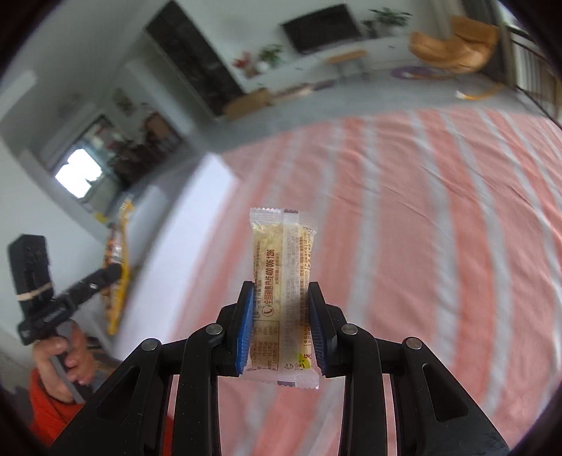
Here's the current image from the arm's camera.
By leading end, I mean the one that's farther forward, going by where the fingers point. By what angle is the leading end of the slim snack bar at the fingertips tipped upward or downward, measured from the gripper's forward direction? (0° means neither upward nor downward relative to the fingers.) Up by 51°.
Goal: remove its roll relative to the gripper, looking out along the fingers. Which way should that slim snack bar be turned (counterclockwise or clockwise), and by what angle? Turn it CCW by 4°.
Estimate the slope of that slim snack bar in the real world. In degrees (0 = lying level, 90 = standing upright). 11°.
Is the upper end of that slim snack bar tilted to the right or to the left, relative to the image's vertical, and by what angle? Right by 3°.
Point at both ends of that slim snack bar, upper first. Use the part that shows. [286, 208] and [277, 388]
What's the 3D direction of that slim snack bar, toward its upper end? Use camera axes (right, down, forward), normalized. (0.05, -0.90, 0.42)
